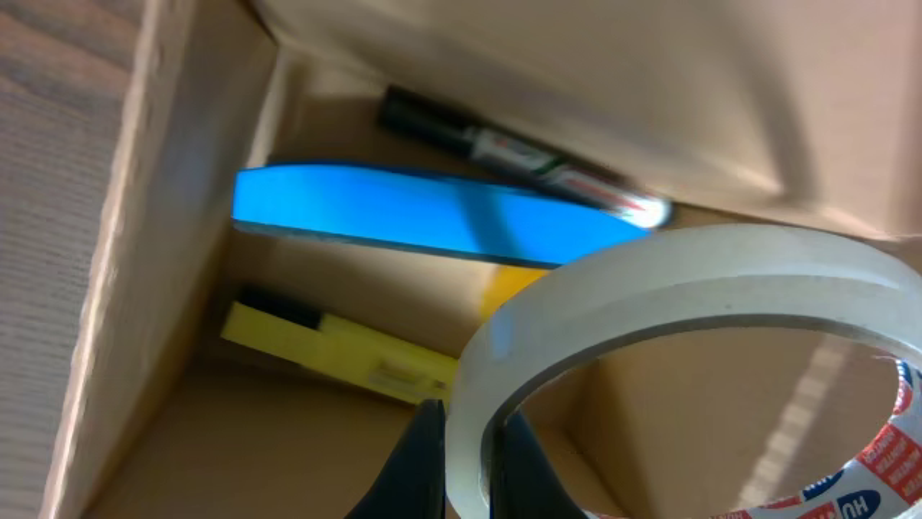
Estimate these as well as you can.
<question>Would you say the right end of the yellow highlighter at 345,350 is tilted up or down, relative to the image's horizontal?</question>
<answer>down</answer>
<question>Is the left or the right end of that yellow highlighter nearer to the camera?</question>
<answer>the left end</answer>
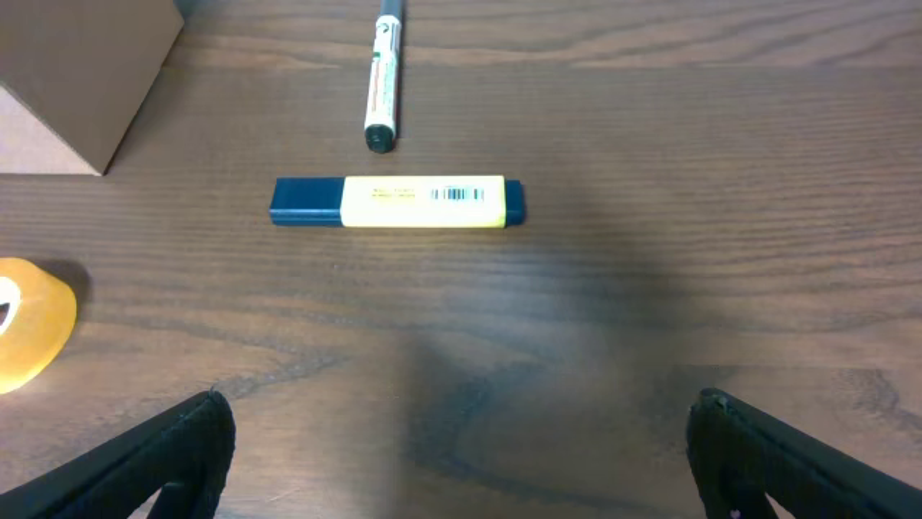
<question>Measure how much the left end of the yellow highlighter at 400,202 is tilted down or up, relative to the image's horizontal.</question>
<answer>0°</answer>
